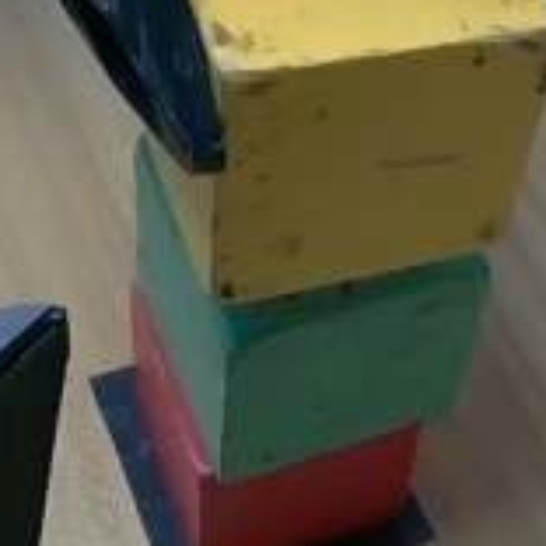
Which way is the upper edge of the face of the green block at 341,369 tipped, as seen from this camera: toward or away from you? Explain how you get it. Normal (right, down, forward): (0.33, 0.72, -0.61)
Result: toward
